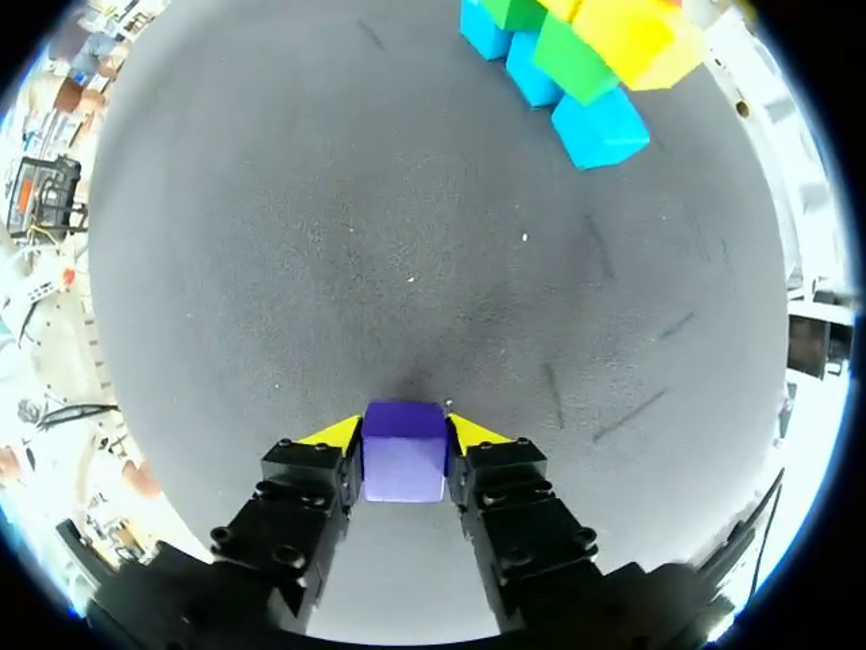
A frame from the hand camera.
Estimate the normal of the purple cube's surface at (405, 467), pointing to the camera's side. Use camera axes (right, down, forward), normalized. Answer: [0.06, 0.13, -0.99]
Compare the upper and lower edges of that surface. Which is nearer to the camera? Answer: upper
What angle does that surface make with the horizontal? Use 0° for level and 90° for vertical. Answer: 5 deg
